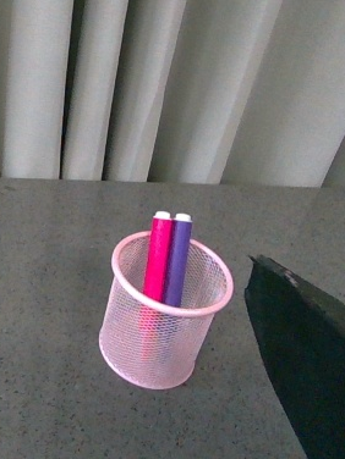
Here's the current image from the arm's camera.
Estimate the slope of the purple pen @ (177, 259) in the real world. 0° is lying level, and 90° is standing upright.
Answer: 60°
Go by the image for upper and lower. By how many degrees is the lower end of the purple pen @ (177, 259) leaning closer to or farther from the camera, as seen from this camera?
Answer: 7° farther
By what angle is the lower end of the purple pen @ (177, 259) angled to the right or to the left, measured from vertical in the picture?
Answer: 8° left
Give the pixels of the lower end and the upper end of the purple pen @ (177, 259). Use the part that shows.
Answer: (171, 305) and (184, 213)
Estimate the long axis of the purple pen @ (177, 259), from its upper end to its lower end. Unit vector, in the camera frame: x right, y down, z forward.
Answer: x=-0.14, y=0.99, z=0.07
